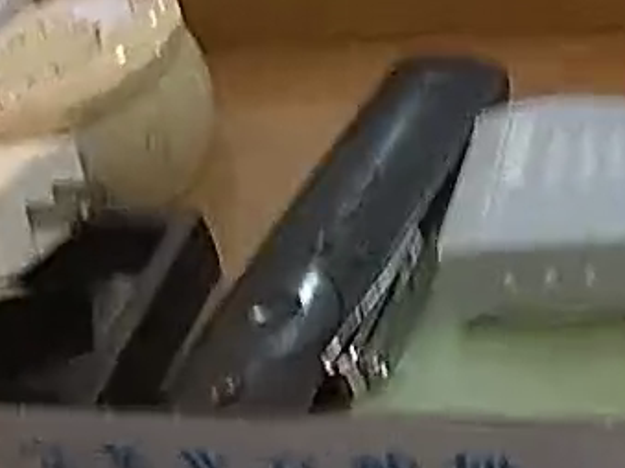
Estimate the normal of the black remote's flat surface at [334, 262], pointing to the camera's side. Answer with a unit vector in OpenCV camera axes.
x=-0.26, y=-0.74, z=-0.62
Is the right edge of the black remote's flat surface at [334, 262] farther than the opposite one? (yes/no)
No
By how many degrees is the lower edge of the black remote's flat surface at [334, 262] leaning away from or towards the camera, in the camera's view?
48 degrees towards the camera
